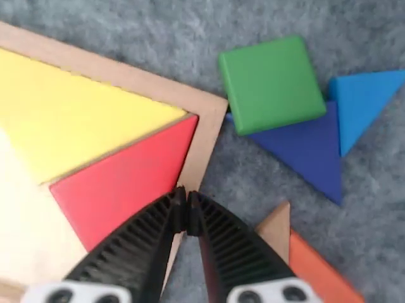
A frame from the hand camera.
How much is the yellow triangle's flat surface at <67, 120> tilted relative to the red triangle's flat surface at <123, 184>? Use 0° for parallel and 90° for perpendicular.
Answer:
2°.
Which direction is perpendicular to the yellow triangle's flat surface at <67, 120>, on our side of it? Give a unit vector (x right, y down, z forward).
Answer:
x=0.05, y=0.11, z=-0.99
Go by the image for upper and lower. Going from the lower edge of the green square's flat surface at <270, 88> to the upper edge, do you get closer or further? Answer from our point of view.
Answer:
Further.
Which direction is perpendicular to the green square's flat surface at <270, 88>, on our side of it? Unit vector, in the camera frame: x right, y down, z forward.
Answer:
x=-0.02, y=-0.15, z=-0.99
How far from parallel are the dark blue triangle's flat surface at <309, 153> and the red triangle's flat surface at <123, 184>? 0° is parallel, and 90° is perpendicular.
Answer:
2°.
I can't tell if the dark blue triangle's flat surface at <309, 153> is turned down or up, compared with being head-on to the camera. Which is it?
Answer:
Down.
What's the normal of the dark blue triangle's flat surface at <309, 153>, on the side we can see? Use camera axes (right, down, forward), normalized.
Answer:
x=0.03, y=0.13, z=-0.99
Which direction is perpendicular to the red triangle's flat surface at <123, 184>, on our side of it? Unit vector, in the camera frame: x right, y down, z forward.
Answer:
x=0.06, y=0.14, z=-0.99
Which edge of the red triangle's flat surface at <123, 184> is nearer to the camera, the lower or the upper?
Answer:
Upper.
